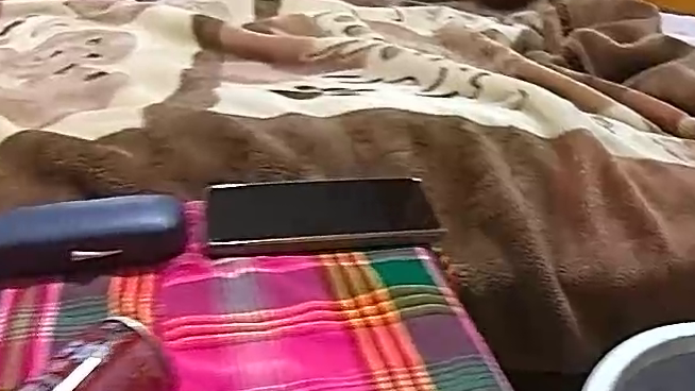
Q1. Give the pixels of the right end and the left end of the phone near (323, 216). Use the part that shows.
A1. (441, 209) and (206, 226)

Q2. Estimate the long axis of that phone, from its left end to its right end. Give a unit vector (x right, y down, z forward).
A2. (0.98, -0.05, 0.22)

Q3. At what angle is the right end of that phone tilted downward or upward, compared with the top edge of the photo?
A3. upward by 4°

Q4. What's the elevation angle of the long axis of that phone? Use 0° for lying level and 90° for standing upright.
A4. 0°

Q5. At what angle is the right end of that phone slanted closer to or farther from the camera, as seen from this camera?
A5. farther from the camera by 11°

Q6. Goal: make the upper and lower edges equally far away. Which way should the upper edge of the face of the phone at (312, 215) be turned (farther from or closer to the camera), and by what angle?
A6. turn it closer to the camera by 57°

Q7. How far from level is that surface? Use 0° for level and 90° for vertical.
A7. 5°

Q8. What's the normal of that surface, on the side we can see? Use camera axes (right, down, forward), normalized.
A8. (0.07, -0.86, -0.51)

